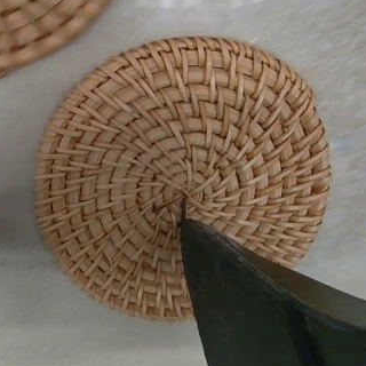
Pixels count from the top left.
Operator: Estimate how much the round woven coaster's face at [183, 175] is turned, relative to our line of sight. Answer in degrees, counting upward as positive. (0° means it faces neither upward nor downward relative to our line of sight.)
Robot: -19
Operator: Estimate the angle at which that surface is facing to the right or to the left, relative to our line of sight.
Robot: 11° right.
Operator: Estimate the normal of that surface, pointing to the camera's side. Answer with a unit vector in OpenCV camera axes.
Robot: (0.19, 0.33, -0.92)
